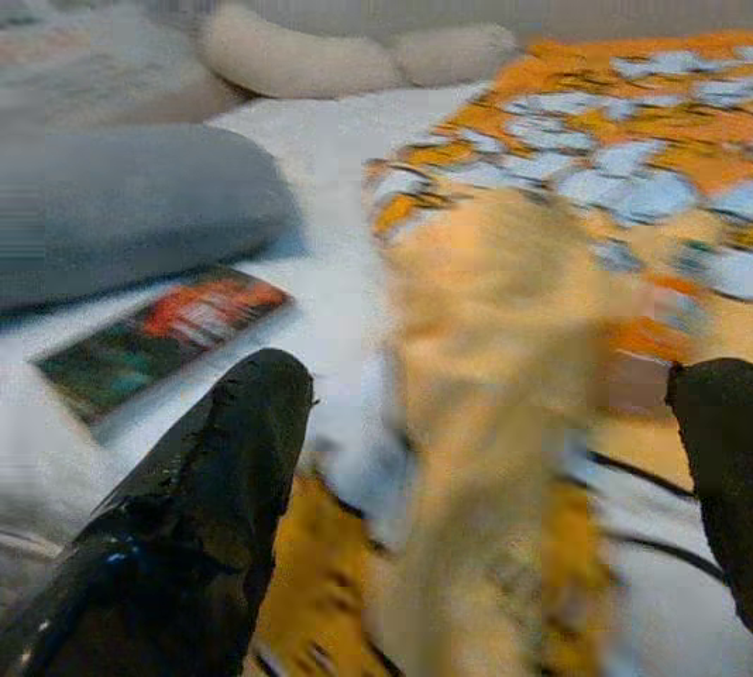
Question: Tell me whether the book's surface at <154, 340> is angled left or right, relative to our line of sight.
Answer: Left.

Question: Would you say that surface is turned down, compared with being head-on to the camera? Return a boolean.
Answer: False

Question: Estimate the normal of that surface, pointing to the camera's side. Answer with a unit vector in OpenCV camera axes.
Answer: x=-0.25, y=-0.77, z=-0.59

